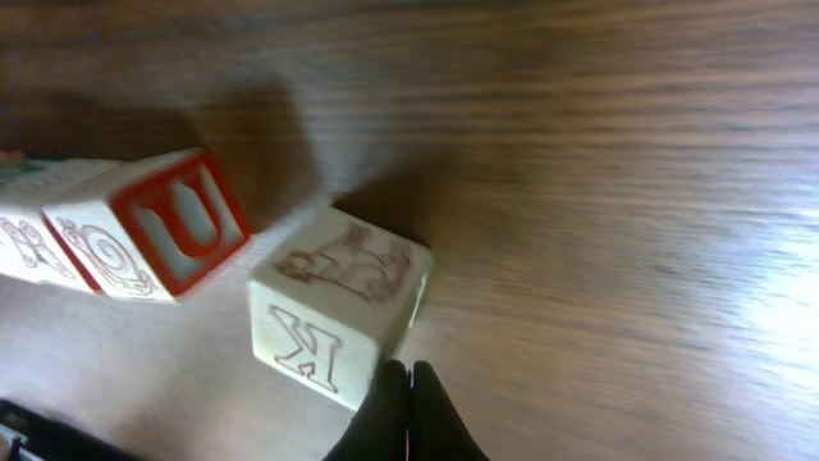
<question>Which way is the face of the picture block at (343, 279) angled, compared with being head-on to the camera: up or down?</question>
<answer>Up.</answer>
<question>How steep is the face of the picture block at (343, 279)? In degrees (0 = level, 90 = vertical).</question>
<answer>84 degrees.</answer>
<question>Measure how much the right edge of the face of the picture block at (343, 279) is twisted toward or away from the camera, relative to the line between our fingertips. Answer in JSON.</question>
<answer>{"direction": "away", "degrees": 6}</answer>
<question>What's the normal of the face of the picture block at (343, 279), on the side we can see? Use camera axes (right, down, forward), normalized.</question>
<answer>x=0.11, y=-0.72, z=-0.69</answer>
